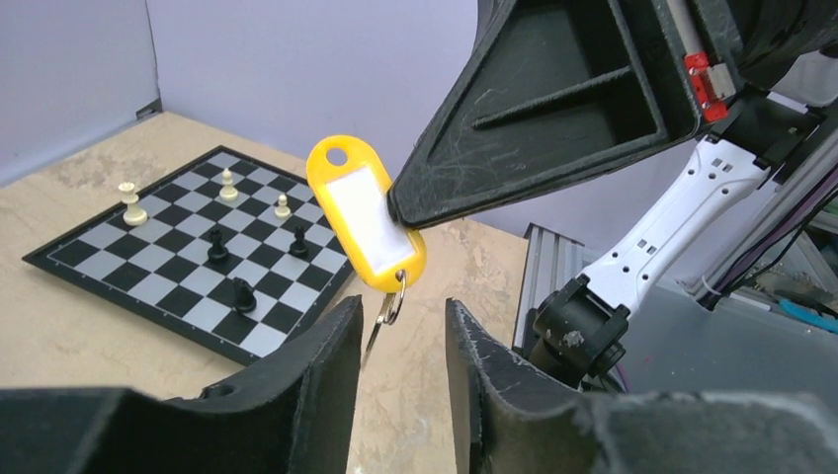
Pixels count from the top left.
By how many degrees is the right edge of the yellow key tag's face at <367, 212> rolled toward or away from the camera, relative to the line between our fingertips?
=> away from the camera by 14 deg
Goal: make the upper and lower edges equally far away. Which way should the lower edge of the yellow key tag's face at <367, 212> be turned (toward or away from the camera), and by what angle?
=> turn it away from the camera by 14 deg
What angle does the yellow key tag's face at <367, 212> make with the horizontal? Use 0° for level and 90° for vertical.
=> 37 deg
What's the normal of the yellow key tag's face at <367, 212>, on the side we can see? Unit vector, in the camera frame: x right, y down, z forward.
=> x=0.24, y=-0.19, z=-0.95
